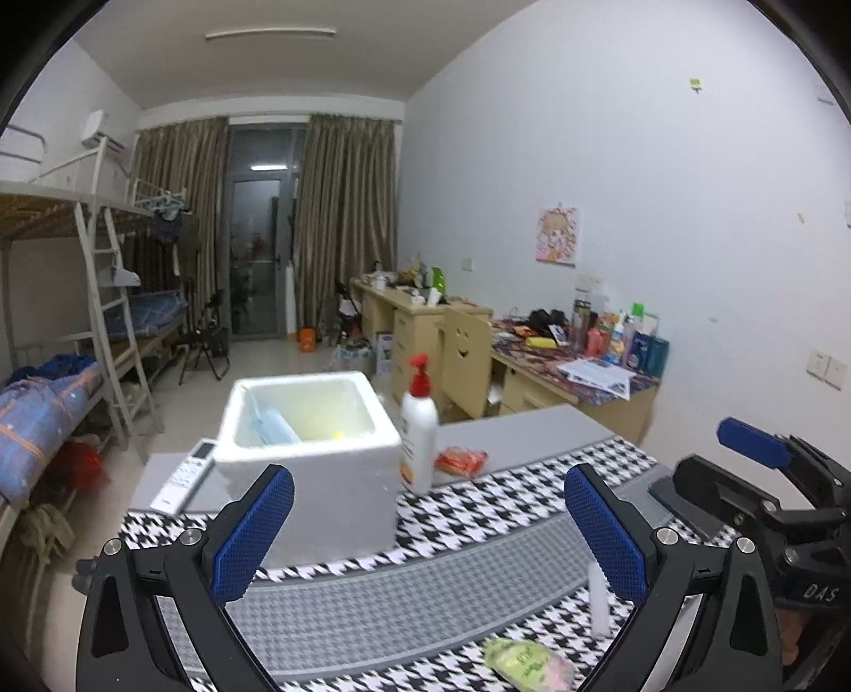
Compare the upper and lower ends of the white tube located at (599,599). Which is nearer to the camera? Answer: The lower end.
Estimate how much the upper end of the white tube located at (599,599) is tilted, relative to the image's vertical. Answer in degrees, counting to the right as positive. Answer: -7
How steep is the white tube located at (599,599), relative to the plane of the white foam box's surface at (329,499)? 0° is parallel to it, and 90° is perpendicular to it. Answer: 54°.
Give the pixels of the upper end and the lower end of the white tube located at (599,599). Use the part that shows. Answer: (593,560) and (602,637)
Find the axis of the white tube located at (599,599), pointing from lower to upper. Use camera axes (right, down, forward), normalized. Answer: [0.24, -0.25, 0.94]
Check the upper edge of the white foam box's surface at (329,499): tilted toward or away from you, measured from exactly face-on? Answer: Toward me.
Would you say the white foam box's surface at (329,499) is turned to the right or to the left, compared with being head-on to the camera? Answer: To the right.
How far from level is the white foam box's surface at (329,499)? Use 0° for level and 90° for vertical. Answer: 89°.
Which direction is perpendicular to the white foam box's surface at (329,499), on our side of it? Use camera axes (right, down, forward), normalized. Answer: [0.37, 0.29, -0.88]
